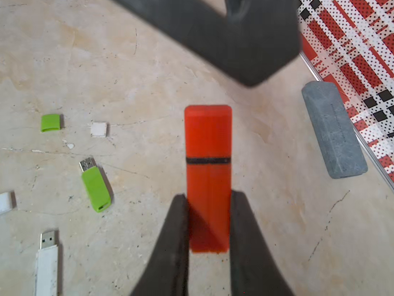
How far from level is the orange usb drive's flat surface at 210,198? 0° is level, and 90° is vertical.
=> 47 deg.
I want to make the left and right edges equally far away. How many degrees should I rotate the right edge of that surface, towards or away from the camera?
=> Turn it 5 deg towards the camera.
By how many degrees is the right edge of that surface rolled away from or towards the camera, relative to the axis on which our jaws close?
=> 4 deg away.
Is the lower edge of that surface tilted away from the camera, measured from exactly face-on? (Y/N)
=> Y
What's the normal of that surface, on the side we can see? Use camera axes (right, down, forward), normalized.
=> x=0.03, y=0.47, z=-0.88
